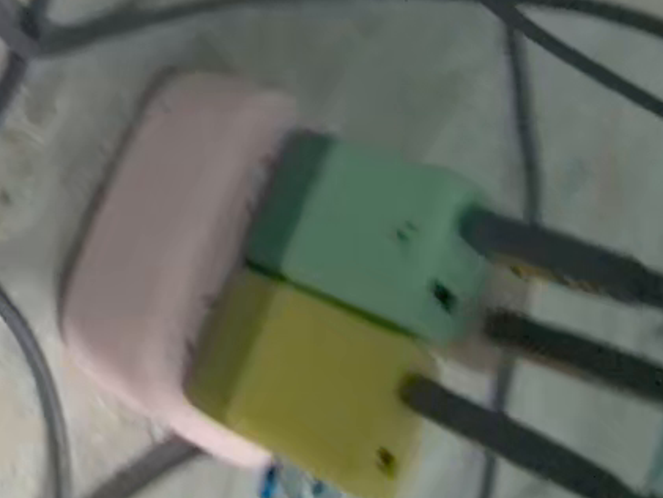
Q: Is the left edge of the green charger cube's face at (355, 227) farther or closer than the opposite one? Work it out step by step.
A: Normal (right, down, forward): (-0.34, -0.27, -0.90)
Result: Farther.
